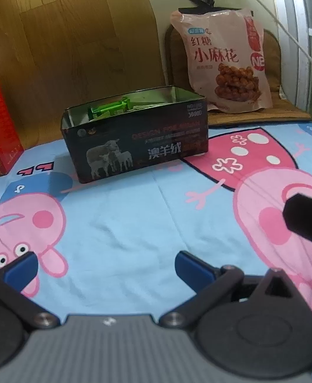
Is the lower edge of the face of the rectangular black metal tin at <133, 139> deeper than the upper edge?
yes
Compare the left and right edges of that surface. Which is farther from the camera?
the right edge
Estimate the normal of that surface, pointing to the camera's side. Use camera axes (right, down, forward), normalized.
x=0.31, y=0.56, z=-0.77
